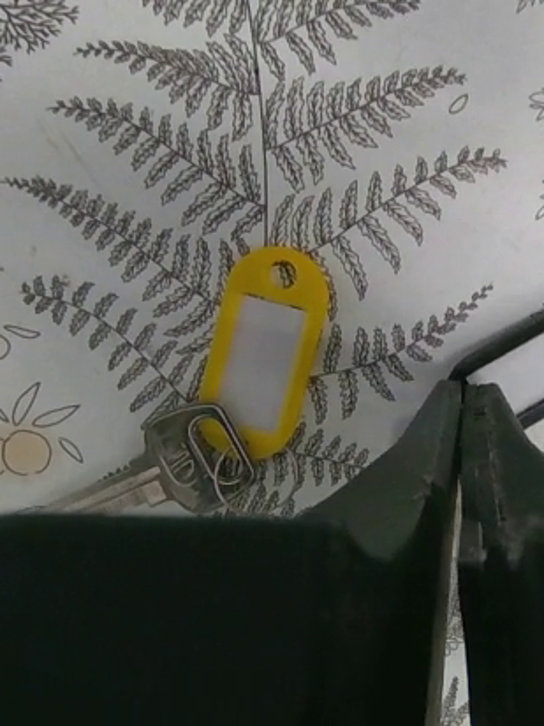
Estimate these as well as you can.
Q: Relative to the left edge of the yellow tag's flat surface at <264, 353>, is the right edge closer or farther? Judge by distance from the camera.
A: Closer.
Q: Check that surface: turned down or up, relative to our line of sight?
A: Down.
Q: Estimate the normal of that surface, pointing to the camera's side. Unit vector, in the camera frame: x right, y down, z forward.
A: x=-0.18, y=0.23, z=-0.96
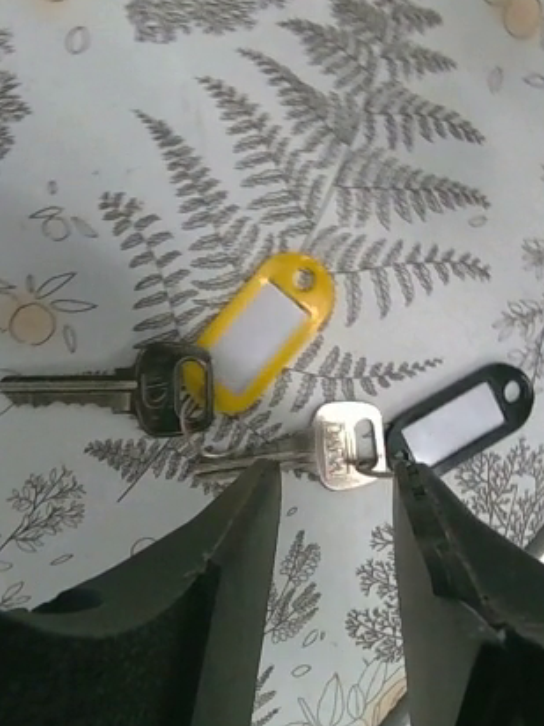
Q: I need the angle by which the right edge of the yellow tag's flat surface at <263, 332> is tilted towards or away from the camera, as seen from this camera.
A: Away from the camera by 5 degrees.
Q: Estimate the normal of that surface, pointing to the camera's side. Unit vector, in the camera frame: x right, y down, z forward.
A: x=0.11, y=0.09, z=-0.99
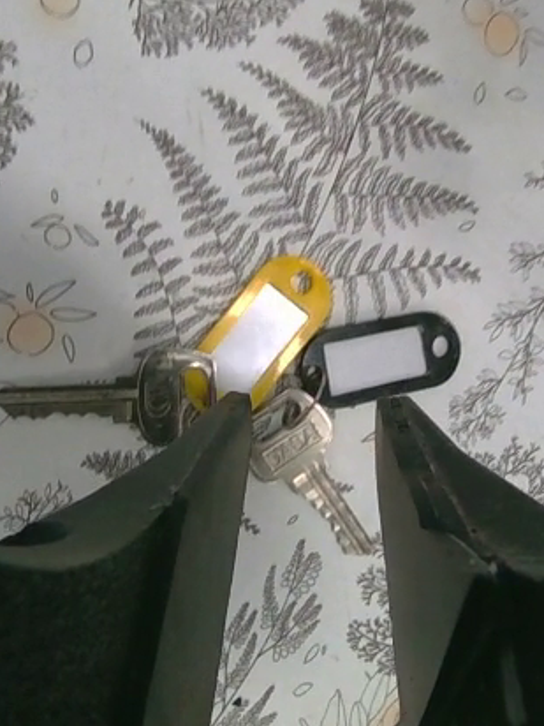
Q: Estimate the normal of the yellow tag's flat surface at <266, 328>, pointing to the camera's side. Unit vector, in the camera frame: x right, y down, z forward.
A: x=0.22, y=0.07, z=-0.97
